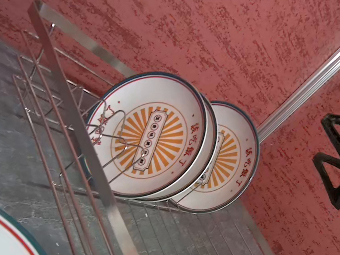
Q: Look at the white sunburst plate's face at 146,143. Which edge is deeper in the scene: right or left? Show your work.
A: Normal (right, down, forward): (-0.32, -0.56, -0.77)
Result: left
